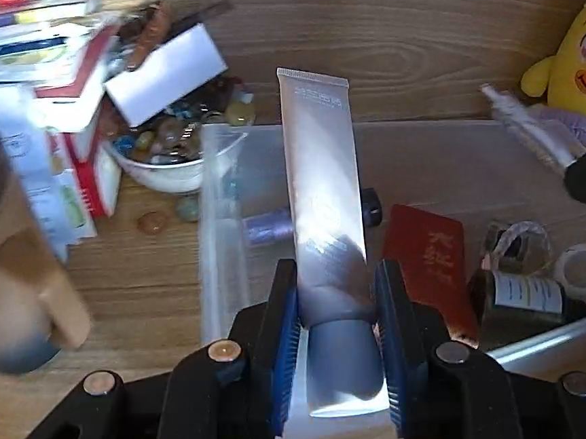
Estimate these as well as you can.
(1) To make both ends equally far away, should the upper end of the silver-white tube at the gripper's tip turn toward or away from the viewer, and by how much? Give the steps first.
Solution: Ends: upper column 312, row 64; lower column 348, row 416
Axis, lower to upper (right, down, forward): x=-0.04, y=-0.87, z=0.49
Result: turn it 32° toward the viewer
